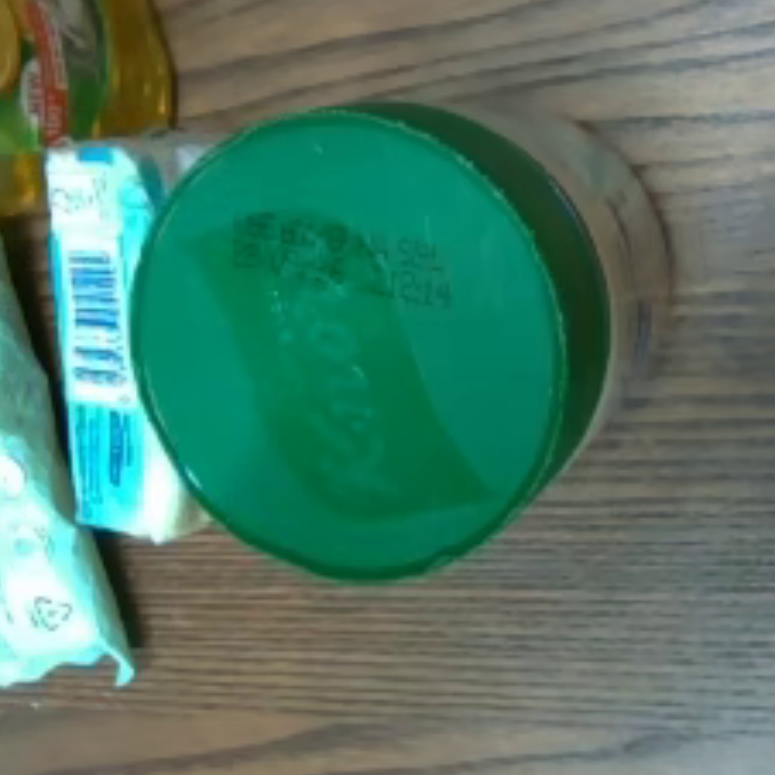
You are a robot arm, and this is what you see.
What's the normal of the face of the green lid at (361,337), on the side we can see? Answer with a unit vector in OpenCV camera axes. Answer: [-0.37, 0.21, -0.90]
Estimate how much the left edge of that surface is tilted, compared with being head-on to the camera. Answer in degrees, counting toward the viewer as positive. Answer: -23
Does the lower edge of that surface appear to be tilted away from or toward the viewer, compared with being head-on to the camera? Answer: Away
